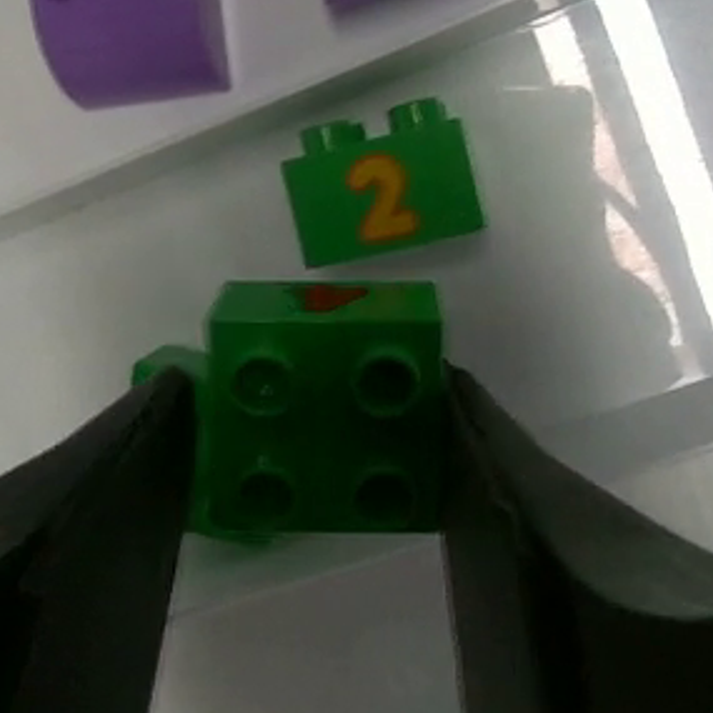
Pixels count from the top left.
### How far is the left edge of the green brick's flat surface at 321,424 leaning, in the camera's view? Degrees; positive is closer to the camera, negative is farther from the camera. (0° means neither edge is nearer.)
-5

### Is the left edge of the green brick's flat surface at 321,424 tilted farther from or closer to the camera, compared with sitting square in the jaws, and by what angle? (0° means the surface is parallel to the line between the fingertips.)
farther by 3 degrees

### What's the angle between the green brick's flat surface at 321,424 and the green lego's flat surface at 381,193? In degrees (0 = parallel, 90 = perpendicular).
7 degrees

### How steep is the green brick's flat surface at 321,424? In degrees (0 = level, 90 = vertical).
7 degrees

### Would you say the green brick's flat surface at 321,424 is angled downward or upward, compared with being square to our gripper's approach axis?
up

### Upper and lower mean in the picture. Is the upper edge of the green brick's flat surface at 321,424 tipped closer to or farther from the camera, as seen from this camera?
closer

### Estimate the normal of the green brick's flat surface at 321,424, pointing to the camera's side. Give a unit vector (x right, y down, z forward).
[-0.05, 0.25, -0.97]

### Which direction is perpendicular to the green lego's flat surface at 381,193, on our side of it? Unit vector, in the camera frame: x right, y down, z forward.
[-0.15, 0.21, -0.97]

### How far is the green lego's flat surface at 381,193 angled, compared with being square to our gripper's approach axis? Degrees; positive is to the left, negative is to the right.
12

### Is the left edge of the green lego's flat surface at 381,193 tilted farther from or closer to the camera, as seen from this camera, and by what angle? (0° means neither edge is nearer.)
farther by 7 degrees

